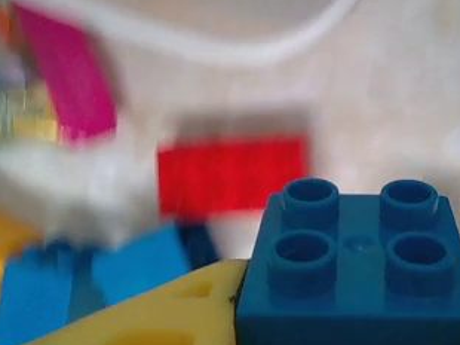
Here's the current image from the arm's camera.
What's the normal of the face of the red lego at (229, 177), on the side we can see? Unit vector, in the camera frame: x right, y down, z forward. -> [-0.31, 0.13, -0.94]
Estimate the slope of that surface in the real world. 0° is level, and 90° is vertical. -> 1 degree
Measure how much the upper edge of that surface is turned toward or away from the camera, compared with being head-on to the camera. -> toward the camera by 8 degrees
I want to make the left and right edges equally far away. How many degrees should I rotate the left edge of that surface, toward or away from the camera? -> turn it toward the camera by 19 degrees
